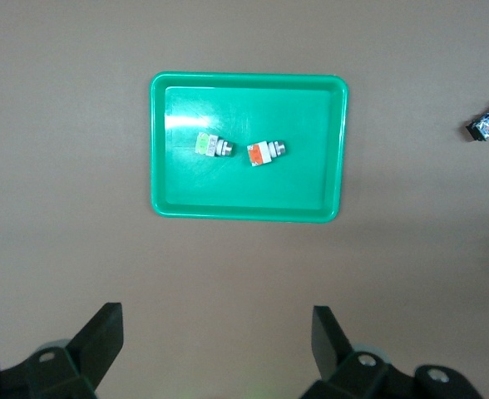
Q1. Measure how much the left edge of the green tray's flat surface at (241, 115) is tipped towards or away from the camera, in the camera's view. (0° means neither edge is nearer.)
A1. 2 degrees away from the camera

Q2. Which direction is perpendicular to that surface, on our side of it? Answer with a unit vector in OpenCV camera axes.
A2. x=-0.02, y=0.17, z=-0.99

